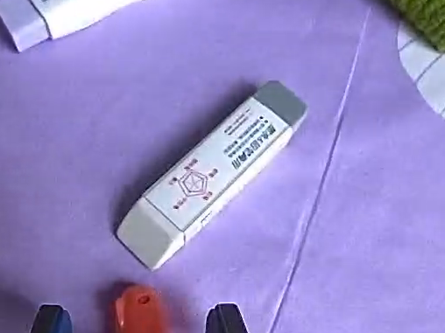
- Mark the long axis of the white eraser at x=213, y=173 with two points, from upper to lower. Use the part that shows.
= x=291, y=91 and x=134, y=255
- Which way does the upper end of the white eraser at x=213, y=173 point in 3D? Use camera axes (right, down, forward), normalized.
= [0.65, -0.68, 0.34]
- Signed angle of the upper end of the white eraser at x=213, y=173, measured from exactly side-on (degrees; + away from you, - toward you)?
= 20
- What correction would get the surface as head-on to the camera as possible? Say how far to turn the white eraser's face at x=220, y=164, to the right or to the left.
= Turn it left by 4 degrees
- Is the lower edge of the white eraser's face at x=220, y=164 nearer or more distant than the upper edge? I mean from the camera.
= Nearer
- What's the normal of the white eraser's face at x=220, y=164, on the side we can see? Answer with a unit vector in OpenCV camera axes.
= [0.07, -0.42, -0.90]
